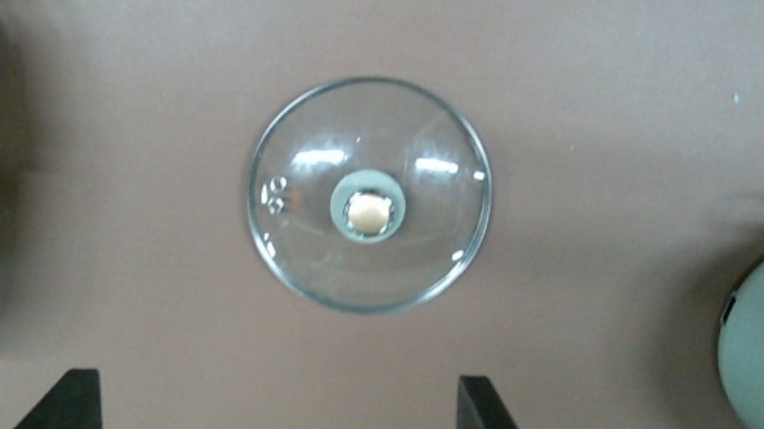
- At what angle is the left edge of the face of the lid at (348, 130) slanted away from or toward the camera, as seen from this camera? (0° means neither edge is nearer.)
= toward the camera by 1 deg
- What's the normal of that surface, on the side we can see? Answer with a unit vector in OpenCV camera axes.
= (0.08, 0.24, -0.97)
